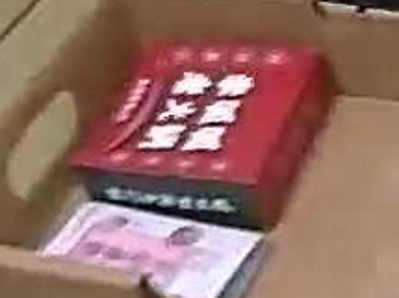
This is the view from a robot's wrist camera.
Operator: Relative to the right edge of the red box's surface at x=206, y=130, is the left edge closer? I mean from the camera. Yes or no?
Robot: No.
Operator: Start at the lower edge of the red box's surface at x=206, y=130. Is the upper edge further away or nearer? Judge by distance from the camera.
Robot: Further away.
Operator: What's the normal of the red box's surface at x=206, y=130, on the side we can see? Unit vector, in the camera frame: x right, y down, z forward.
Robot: (-0.25, -0.73, -0.64)
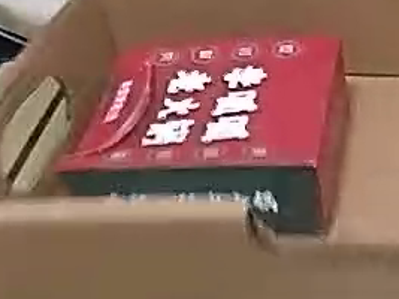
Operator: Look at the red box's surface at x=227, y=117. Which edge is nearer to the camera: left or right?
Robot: The right edge.
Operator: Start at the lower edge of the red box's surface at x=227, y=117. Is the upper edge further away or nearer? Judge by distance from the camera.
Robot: Further away.
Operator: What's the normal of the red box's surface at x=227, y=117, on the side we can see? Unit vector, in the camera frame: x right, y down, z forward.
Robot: (-0.21, -0.82, -0.53)
